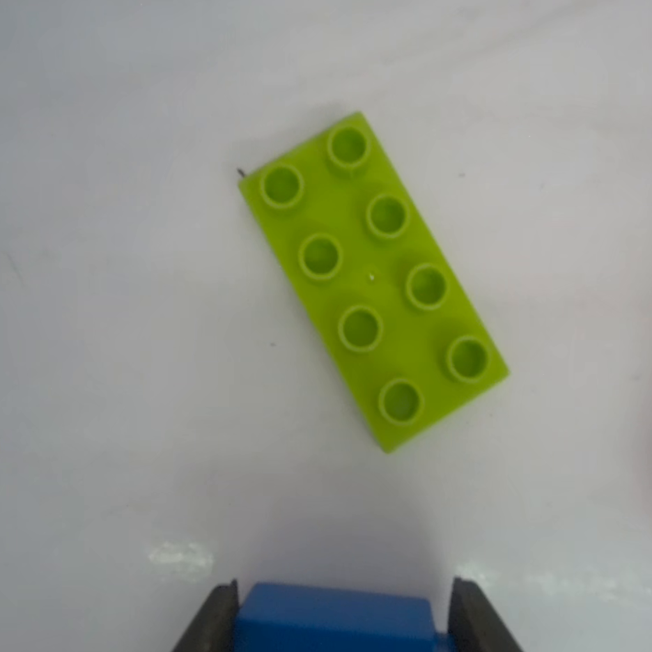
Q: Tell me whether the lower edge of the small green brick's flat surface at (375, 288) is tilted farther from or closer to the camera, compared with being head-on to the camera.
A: closer
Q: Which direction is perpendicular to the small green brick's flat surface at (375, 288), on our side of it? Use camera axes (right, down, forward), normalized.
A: (-0.03, -0.11, -0.99)
